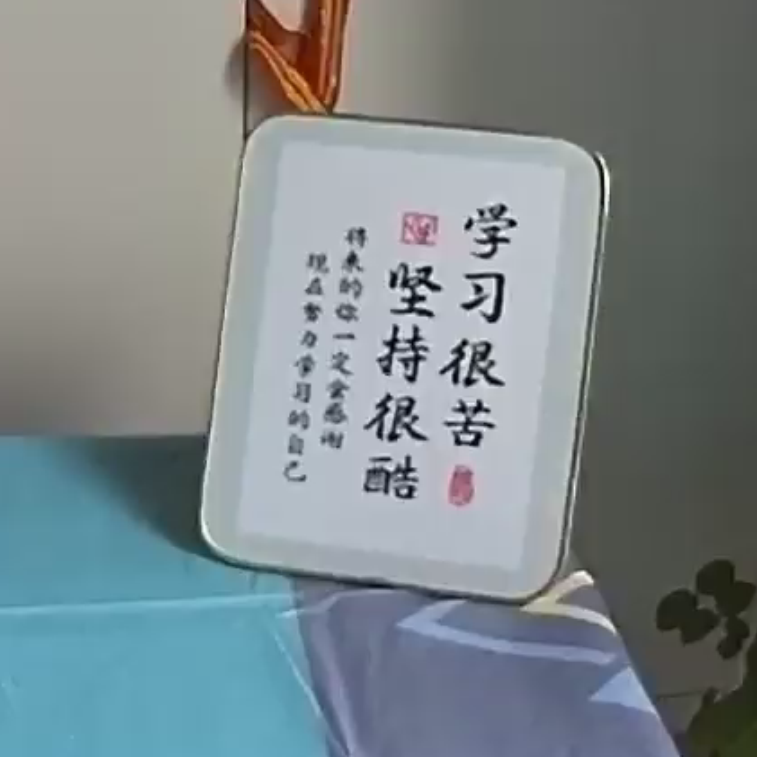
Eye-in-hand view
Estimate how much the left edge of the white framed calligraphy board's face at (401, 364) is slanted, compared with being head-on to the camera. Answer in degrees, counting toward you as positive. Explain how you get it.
Normal (right, down, forward): x=-0.13, y=0.00, z=-0.99
Result: -6

